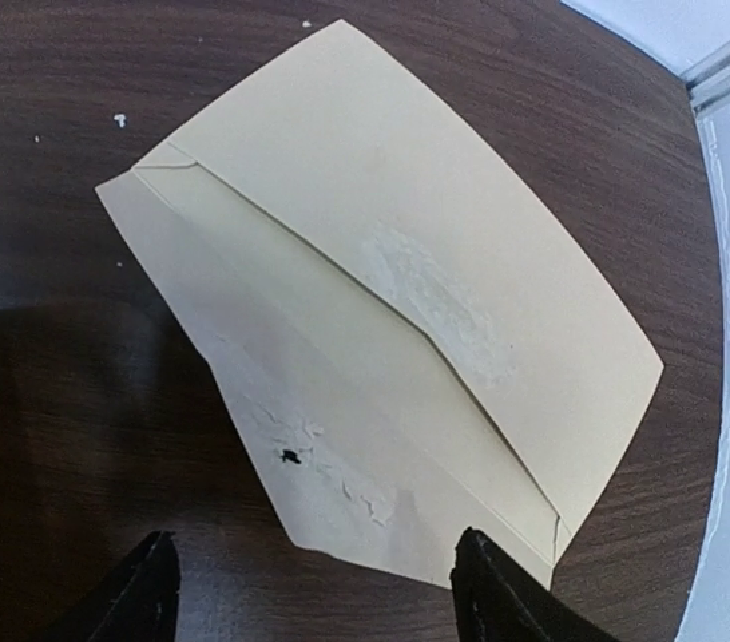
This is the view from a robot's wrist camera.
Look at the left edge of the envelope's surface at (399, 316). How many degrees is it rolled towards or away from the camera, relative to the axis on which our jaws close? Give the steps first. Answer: Normal (right, down, forward): x=0.31, y=-0.13, z=-0.94
Line between the fingertips: x=0.99, y=-0.02, z=0.11
Result: 12 degrees towards
